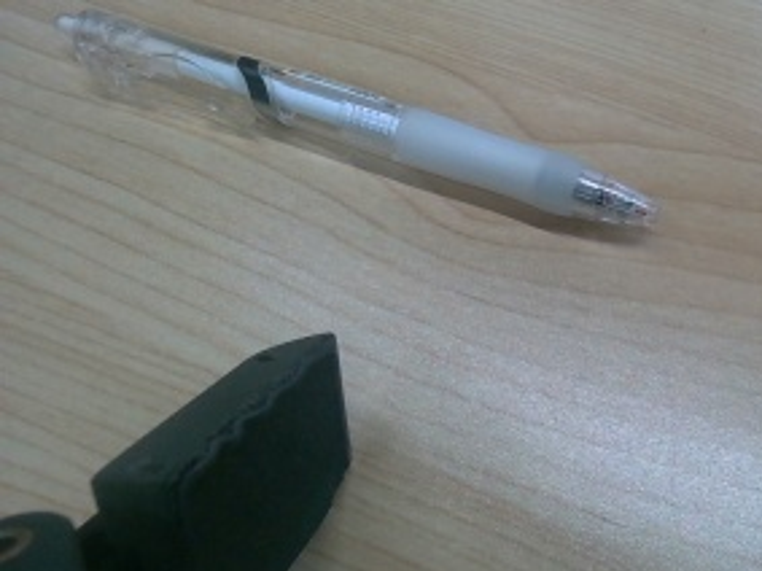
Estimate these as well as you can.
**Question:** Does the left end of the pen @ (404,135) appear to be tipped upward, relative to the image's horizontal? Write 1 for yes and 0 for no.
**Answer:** 1

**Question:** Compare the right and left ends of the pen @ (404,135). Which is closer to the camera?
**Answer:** Right

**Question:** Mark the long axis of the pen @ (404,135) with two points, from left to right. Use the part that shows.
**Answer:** (57,30) and (656,211)

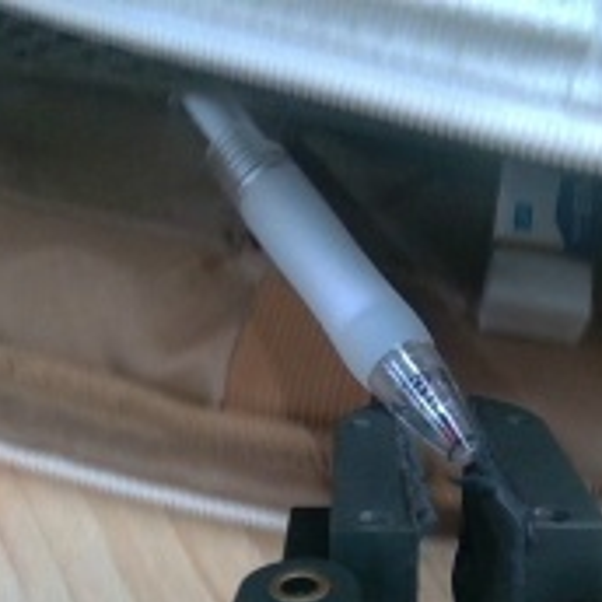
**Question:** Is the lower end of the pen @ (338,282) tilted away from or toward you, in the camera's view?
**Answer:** Toward

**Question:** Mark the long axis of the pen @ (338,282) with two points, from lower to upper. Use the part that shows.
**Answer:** (472,459) and (192,89)

